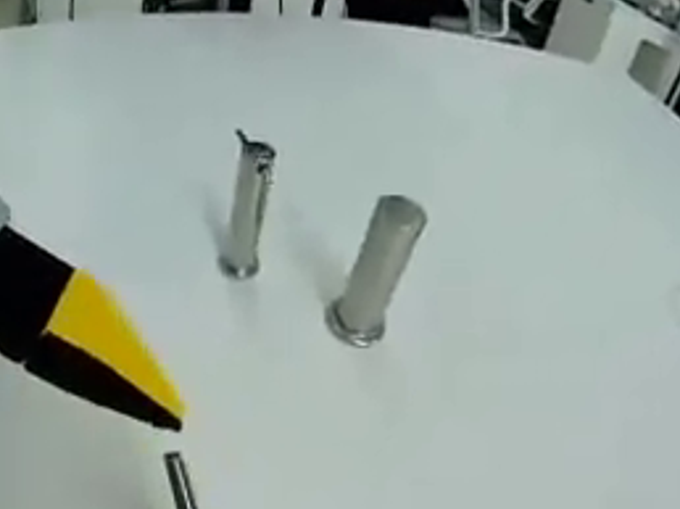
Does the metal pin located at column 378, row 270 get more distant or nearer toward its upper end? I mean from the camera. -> Nearer.
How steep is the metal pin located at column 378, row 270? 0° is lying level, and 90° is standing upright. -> 89 degrees.
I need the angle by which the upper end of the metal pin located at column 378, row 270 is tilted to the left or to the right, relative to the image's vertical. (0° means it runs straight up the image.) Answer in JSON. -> {"direction": "right", "degrees": 23}
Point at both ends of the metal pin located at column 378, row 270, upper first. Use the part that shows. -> column 408, row 198 and column 346, row 341
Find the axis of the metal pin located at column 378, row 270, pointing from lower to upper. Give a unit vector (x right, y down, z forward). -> (0.28, -0.74, -0.61)
